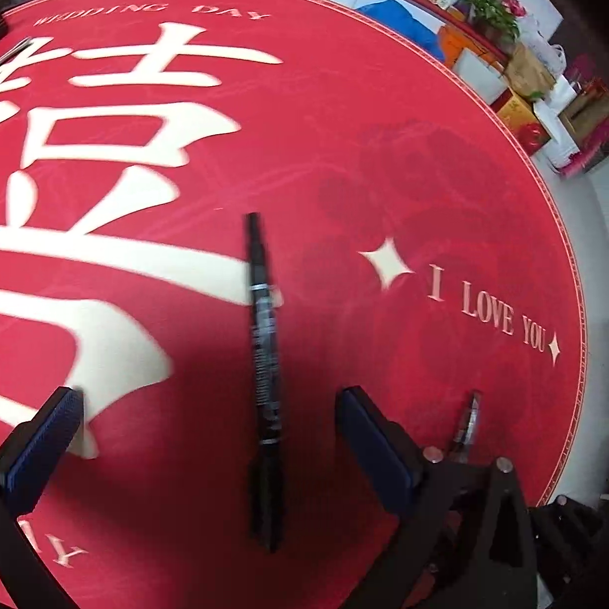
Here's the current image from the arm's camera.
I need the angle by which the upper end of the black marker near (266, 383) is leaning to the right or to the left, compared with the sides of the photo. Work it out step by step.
Ends: upper (254, 212); lower (266, 552)
Result: 2 degrees left

